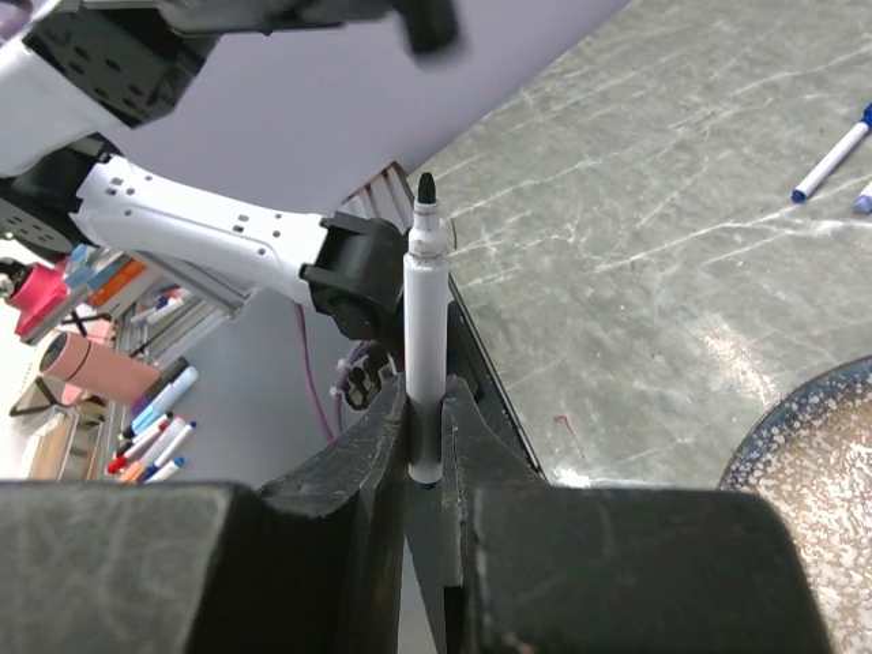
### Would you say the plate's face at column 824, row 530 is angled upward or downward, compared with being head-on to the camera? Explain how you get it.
Normal (right, down, forward): [-0.50, -0.47, -0.73]
Result: Upward

